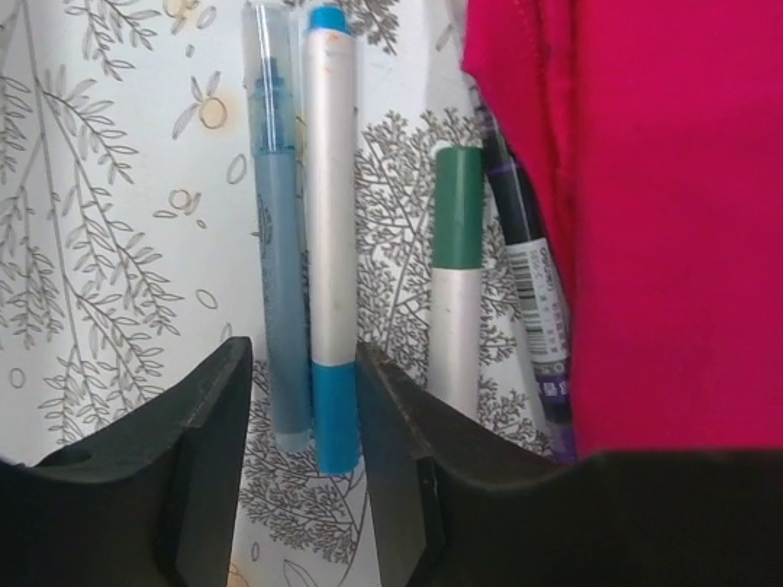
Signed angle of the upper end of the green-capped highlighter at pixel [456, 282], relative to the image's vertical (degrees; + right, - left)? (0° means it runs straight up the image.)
2
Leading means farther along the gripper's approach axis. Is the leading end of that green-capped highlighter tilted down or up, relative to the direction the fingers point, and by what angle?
50° up
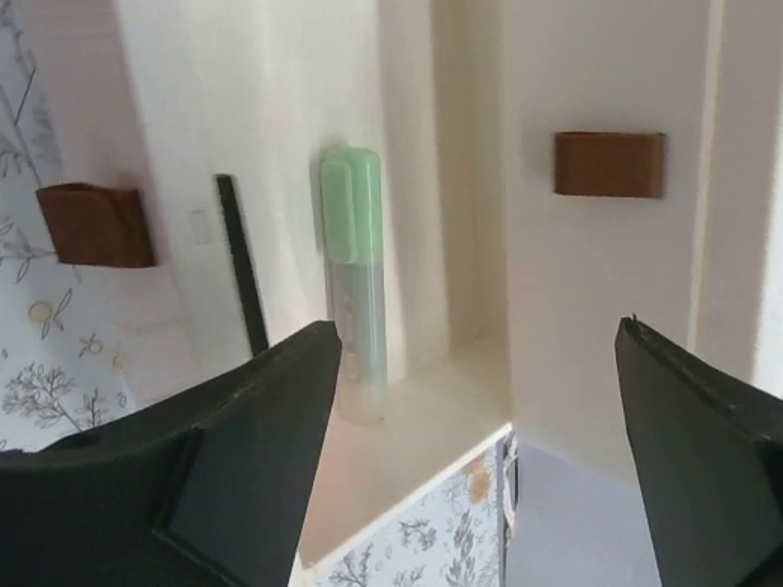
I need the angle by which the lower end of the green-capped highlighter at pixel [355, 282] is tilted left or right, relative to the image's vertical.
7° right
